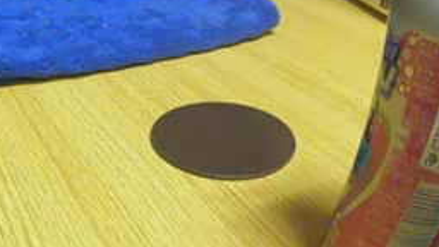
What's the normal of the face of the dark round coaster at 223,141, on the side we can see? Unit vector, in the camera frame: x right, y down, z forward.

x=0.10, y=-0.85, z=-0.51

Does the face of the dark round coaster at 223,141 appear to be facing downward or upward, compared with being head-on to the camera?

up

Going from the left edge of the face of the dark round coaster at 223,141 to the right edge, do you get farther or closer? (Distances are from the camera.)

farther

